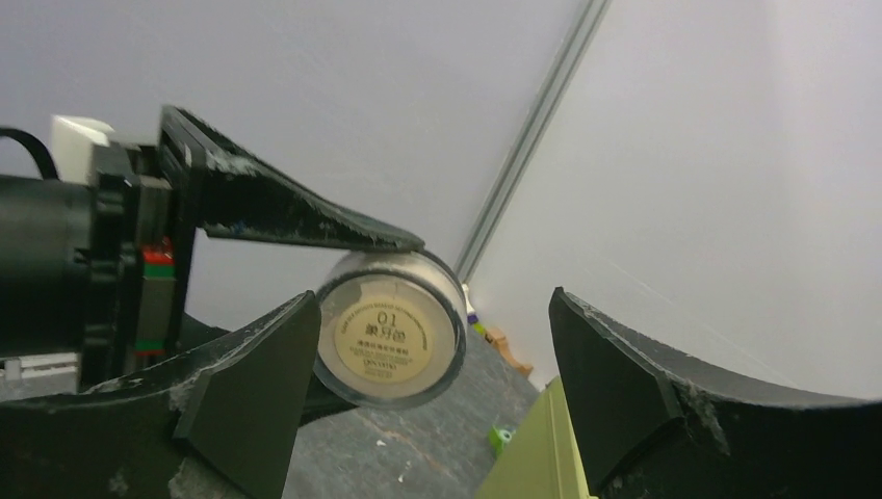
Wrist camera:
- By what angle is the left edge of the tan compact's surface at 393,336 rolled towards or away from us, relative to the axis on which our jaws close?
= away from us by 2 degrees
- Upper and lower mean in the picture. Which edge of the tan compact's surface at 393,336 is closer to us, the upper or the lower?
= the upper edge
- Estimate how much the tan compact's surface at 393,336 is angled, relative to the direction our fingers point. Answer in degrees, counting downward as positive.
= -35
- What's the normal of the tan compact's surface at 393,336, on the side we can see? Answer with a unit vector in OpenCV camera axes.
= x=-0.04, y=0.27, z=-0.96
